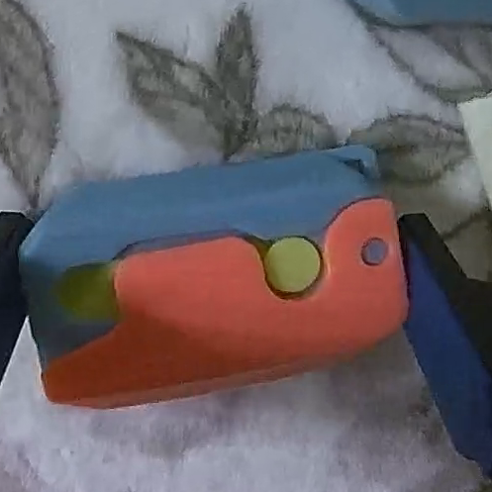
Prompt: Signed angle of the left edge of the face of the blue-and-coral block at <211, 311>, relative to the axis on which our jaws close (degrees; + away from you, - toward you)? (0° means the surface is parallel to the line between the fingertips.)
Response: 1

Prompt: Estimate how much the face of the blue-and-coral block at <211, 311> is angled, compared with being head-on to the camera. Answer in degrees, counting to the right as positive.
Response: 1

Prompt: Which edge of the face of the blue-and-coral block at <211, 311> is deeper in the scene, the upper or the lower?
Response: The lower edge

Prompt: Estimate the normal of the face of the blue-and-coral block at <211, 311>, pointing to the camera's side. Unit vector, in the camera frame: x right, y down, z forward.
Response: (0.07, 0.12, -0.99)

